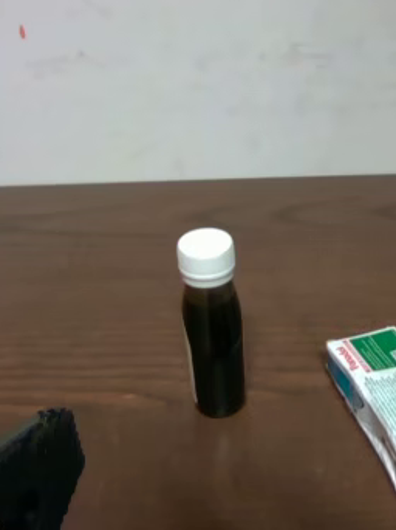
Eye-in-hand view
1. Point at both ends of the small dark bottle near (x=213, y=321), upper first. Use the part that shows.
(x=201, y=228) and (x=225, y=417)
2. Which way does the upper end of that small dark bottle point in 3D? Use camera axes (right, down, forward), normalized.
x=-0.11, y=-0.88, z=-0.45
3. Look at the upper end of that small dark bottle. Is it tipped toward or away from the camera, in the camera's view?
Toward.
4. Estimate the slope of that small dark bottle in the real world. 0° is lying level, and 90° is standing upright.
84 degrees.
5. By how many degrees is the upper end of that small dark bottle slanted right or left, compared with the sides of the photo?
Left by 7 degrees.
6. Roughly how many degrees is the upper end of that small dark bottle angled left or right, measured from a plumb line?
Left by 1 degree.
